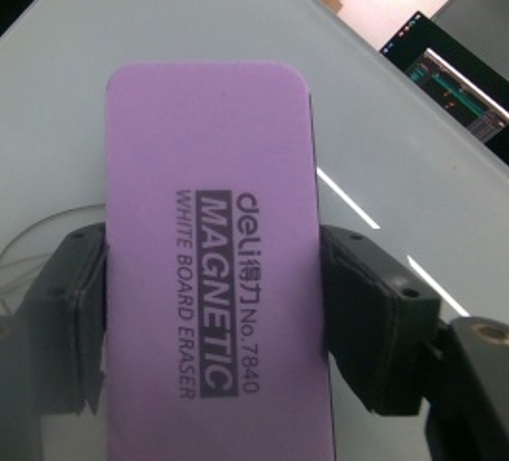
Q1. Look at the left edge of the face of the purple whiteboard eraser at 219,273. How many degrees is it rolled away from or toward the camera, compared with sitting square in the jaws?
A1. Away by 1°

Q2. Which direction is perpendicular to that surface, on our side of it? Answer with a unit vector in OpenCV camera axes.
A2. (0.18, -0.10, -0.98)

